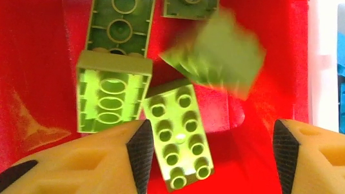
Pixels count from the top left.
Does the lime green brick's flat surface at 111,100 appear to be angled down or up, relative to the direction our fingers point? Down
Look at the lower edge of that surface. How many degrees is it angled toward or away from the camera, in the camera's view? Away by 52°
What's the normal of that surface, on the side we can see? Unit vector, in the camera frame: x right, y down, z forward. (0.03, 0.78, -0.63)
